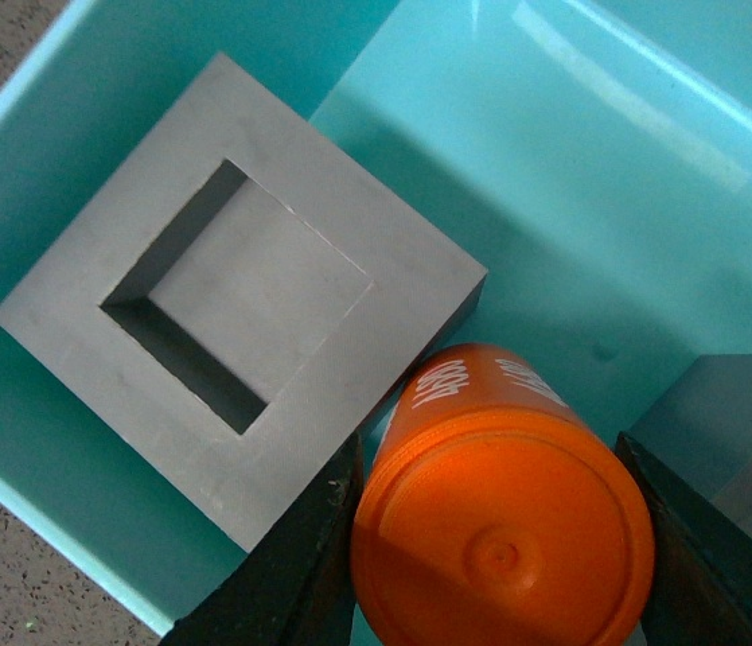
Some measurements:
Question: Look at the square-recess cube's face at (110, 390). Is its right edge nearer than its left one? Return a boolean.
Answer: True

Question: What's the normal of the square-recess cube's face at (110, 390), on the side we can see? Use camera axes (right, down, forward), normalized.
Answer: (-0.17, -0.08, -0.98)

